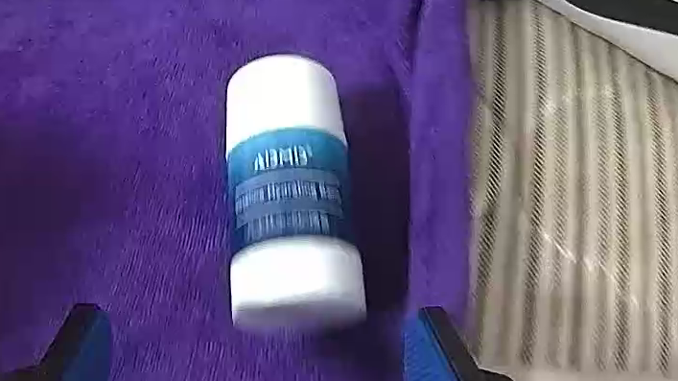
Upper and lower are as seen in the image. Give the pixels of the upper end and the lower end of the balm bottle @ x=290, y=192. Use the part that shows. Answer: x=280, y=55 and x=298, y=330
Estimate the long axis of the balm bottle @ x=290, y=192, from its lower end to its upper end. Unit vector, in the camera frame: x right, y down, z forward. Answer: [-0.09, -0.90, 0.42]
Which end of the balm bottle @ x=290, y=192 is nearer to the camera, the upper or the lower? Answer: The lower end.
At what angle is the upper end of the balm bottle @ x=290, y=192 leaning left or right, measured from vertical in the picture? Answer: 4° left.
